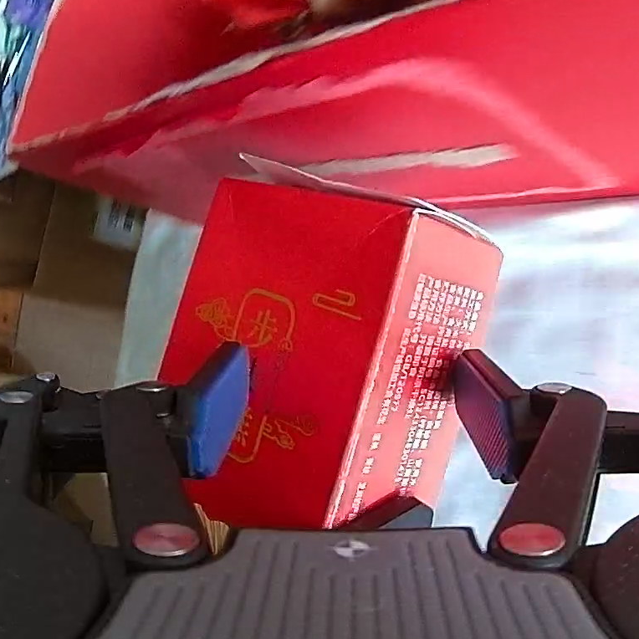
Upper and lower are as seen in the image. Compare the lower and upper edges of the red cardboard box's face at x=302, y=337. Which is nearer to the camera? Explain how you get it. Normal (right, down, forward): [-0.60, -0.15, -0.78]
Result: the lower edge
